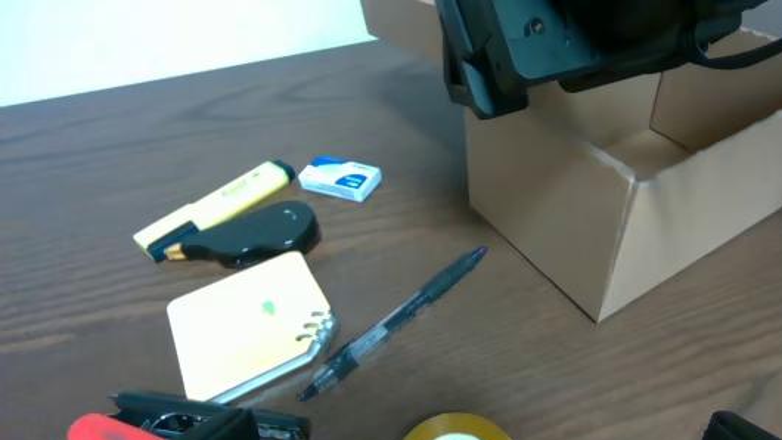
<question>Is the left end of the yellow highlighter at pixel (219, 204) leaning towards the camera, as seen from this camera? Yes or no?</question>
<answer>Yes</answer>
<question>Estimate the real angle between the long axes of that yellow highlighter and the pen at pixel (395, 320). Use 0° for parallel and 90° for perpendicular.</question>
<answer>2 degrees</answer>
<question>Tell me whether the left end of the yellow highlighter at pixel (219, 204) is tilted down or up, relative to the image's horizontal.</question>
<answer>Down</answer>
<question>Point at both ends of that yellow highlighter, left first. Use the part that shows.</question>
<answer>(139, 245) and (292, 168)</answer>
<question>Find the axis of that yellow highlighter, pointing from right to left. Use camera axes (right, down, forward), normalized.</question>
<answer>[-0.72, 0.49, -0.49]</answer>
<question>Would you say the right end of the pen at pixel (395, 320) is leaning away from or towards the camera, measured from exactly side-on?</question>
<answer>Away</answer>
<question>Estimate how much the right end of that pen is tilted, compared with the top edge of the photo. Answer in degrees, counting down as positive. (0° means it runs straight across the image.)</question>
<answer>-38</answer>
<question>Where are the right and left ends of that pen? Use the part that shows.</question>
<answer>(485, 248) and (297, 398)</answer>
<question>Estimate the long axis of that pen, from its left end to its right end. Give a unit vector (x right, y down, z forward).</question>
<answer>[0.74, -0.48, 0.46]</answer>
